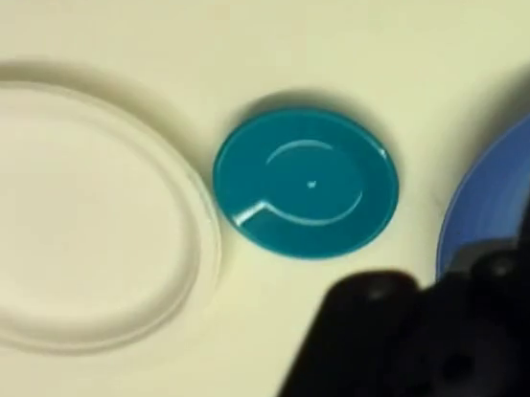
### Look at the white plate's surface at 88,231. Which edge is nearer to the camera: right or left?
Right

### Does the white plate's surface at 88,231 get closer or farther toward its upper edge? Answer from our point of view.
Closer

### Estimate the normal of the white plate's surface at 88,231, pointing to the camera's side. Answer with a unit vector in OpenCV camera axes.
x=-0.35, y=0.41, z=-0.84

